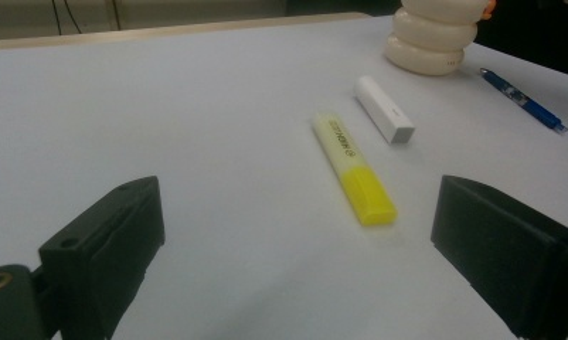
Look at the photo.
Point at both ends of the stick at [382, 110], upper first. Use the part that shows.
[357, 79] and [407, 142]
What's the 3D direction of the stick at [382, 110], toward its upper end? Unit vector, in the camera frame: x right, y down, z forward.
[-0.22, -0.70, 0.68]
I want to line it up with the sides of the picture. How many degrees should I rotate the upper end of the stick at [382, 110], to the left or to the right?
Turn it to the right by 38°.
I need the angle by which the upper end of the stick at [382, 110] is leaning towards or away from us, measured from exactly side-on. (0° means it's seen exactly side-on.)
Away from us by 45°.
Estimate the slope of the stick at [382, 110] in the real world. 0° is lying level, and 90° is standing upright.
2°.
